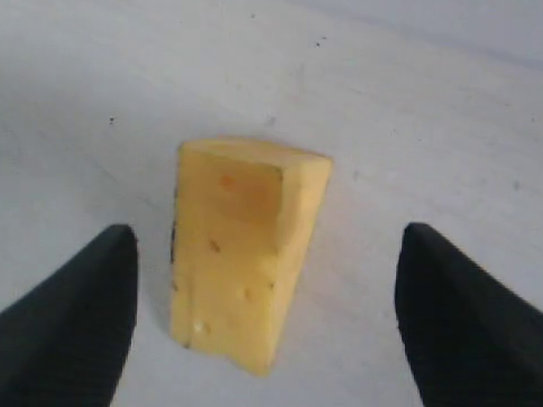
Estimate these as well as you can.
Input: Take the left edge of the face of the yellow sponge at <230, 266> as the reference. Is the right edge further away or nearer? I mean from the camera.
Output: Nearer.
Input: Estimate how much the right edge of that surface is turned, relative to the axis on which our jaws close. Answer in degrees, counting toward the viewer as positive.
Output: 24
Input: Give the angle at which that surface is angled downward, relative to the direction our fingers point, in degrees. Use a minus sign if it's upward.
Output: 3
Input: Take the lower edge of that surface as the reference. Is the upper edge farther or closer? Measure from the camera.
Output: Closer.
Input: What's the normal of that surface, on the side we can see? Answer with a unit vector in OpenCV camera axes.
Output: [-0.40, 0.48, -0.78]
